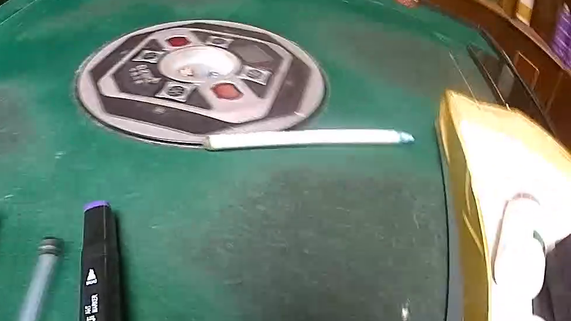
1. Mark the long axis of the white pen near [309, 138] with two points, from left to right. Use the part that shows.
[202, 145] and [414, 138]
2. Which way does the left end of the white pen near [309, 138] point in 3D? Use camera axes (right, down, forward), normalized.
(-0.94, 0.08, -0.34)
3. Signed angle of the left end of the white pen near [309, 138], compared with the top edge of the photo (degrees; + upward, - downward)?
-2
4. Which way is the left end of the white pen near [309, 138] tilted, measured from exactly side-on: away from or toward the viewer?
toward
